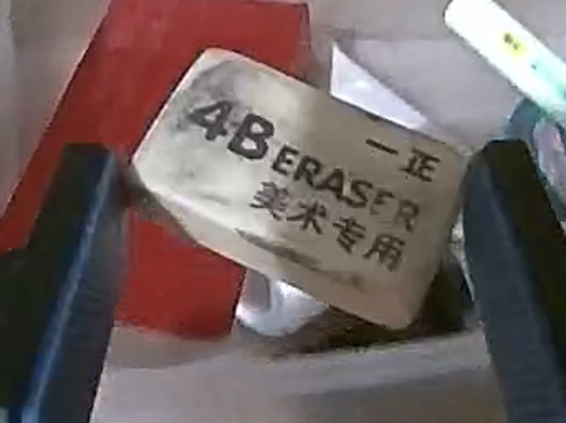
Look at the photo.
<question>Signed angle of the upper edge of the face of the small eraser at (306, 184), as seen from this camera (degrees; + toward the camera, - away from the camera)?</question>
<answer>-20</answer>
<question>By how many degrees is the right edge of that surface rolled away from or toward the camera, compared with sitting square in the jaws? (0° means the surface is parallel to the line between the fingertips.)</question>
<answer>away by 4°</answer>
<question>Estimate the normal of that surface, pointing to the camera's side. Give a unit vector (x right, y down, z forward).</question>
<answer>x=0.07, y=-0.32, z=-0.94</answer>
